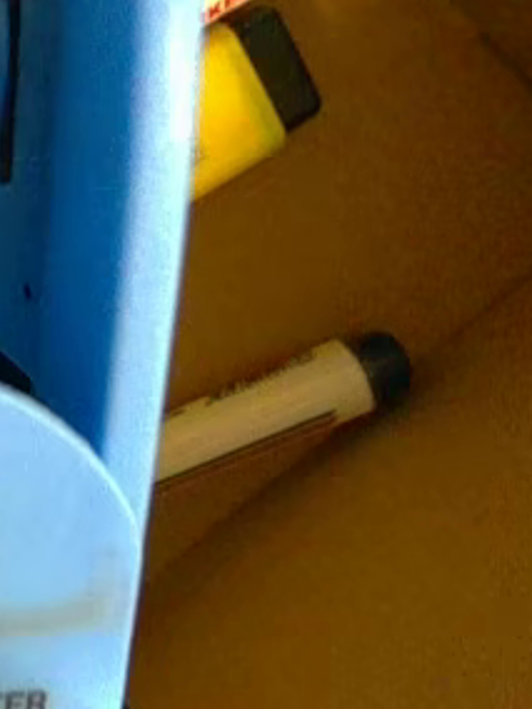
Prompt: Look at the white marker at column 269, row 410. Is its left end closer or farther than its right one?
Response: closer

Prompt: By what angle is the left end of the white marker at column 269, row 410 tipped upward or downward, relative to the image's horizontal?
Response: down by 21 degrees

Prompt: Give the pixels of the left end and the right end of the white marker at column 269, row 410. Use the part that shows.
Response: column 147, row 456 and column 407, row 357

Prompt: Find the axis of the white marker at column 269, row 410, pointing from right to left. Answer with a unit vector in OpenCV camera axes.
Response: x=-0.90, y=0.37, z=-0.24

